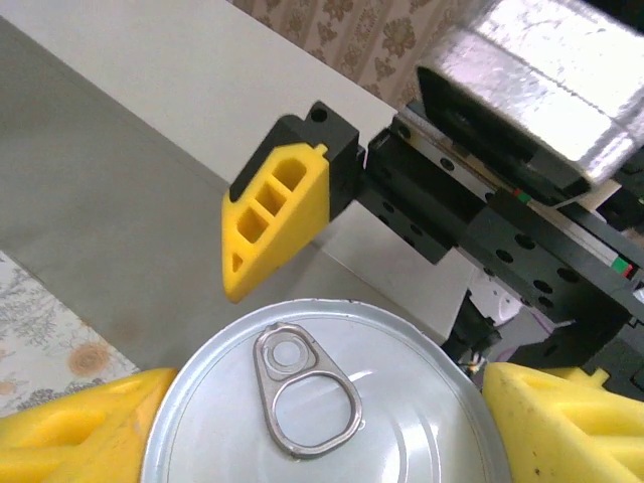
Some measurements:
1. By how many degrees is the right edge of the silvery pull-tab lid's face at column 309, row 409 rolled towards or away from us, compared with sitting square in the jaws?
away from us by 8 degrees
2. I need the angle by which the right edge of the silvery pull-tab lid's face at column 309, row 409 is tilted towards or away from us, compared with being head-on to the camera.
away from us by 5 degrees
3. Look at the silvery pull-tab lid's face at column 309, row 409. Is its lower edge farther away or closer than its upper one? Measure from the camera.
closer
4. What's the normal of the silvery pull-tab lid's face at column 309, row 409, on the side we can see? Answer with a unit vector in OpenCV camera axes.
[0.11, -0.61, -0.79]
